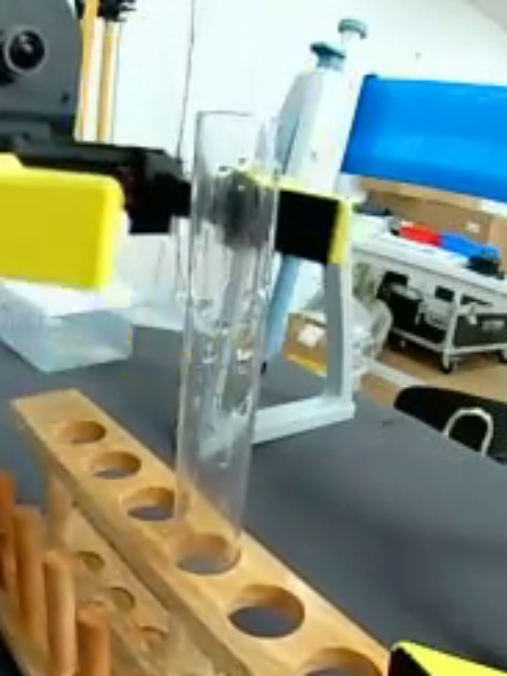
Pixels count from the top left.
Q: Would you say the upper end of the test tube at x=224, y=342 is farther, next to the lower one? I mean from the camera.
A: No.
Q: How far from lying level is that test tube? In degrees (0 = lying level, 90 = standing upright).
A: 88°.
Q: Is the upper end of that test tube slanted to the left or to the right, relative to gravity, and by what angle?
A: 1° left.
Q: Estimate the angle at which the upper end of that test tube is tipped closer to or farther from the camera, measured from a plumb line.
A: 1° farther.
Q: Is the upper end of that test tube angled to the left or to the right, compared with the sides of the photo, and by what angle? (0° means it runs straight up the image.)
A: 5° right.
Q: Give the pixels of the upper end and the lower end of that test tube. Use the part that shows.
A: x=242, y=114 and x=202, y=572
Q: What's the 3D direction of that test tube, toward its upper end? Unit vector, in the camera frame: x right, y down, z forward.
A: [0.10, -0.96, -0.26]
